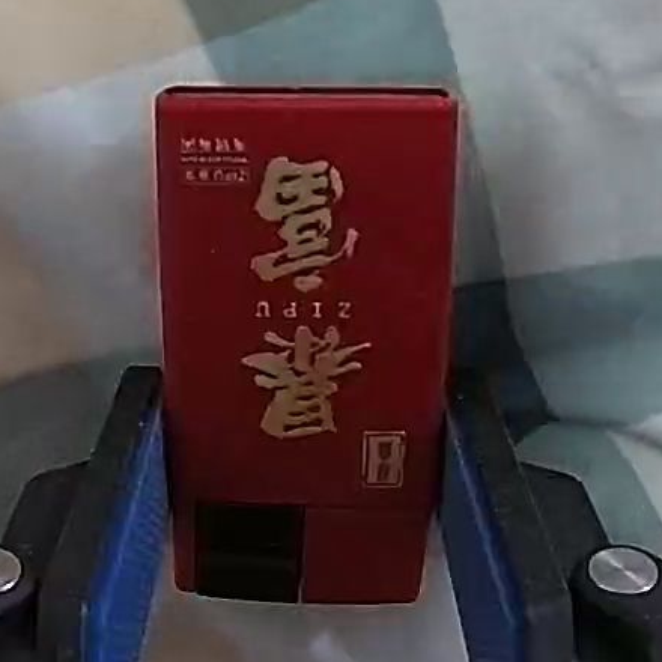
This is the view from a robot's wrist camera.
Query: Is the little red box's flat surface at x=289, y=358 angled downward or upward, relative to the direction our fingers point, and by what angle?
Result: Upward by 3°
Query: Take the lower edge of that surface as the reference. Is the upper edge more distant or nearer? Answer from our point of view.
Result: Nearer
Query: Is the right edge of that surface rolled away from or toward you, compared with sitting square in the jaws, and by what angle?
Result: Toward me by 1°
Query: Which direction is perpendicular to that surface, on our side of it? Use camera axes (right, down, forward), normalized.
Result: (0.02, 0.39, -0.92)
